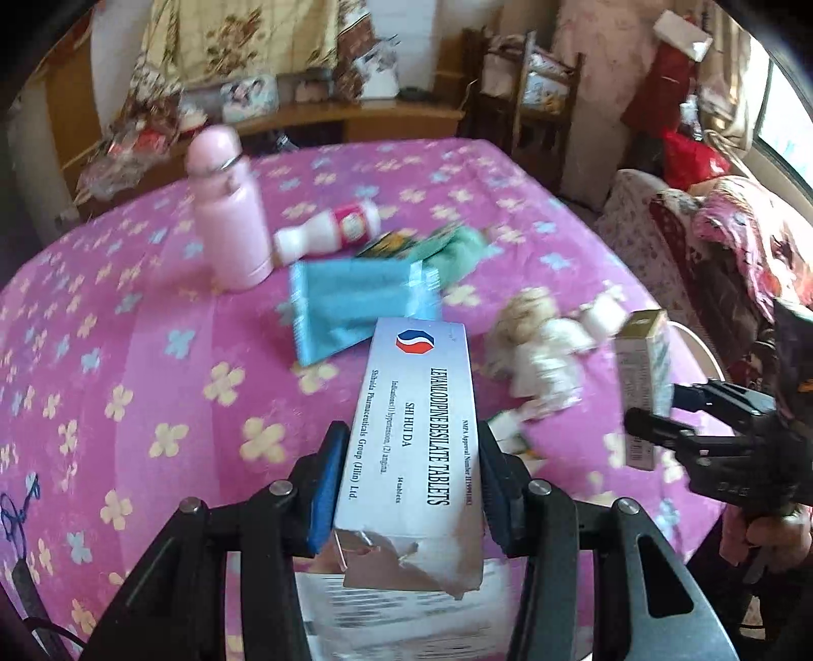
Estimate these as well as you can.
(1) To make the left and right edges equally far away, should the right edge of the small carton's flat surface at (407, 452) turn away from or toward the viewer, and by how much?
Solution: 0 deg.
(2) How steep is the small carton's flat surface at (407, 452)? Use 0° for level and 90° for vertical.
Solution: 17 deg.
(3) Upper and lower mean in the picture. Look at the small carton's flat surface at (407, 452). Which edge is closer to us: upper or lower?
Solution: Lower.
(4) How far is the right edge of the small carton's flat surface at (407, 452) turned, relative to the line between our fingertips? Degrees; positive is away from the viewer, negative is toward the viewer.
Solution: -1
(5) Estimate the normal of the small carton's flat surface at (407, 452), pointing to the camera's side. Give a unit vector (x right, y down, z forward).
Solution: [0.00, -0.82, -0.58]
